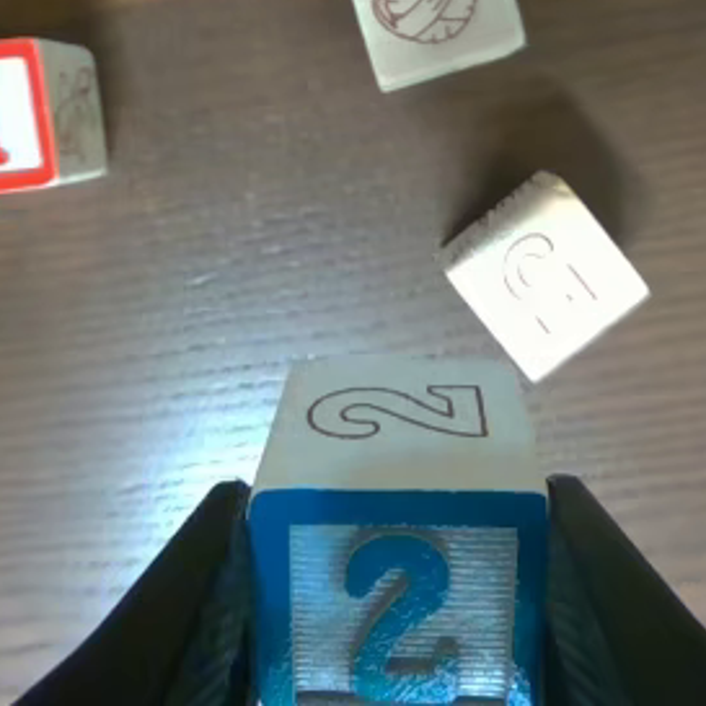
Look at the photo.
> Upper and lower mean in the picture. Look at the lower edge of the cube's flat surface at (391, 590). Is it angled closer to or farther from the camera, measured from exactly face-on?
farther from the camera
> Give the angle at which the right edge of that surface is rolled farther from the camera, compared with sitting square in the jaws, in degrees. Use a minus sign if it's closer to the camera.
-1
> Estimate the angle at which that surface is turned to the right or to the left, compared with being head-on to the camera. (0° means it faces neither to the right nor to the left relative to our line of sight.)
1 degree to the left
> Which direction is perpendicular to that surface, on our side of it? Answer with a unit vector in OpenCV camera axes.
x=-0.06, y=0.20, z=-0.98
